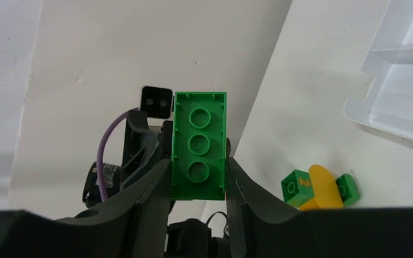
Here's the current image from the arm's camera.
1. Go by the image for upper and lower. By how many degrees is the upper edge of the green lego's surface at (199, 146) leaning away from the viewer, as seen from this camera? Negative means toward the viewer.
10
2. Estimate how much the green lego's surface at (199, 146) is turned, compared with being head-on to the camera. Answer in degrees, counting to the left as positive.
4
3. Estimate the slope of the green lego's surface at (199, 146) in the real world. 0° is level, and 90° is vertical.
71 degrees.
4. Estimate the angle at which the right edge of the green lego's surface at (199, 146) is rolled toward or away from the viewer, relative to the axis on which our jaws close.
Toward by 2 degrees.
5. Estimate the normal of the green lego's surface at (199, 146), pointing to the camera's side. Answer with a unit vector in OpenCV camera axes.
[-0.05, -0.25, -0.97]
